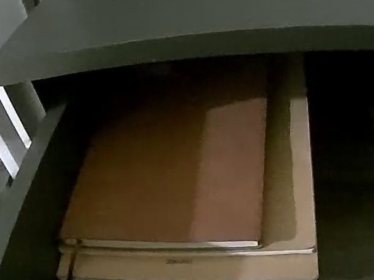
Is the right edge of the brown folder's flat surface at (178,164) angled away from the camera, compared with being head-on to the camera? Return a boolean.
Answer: False
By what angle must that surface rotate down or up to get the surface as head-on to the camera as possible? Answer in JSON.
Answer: {"turn": "down", "degrees": 44}
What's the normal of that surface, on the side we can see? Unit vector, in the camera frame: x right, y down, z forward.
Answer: x=-0.19, y=-0.72, z=-0.67
